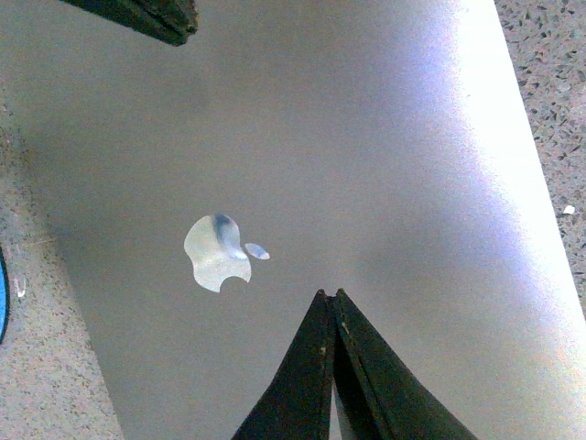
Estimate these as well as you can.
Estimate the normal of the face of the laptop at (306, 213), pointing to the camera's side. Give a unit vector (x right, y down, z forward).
[-0.42, 0.16, -0.90]
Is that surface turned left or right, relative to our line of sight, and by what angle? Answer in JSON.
{"direction": "left", "degrees": 23}
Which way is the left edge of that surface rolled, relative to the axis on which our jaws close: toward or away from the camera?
Away
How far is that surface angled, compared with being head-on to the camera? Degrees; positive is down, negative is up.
9
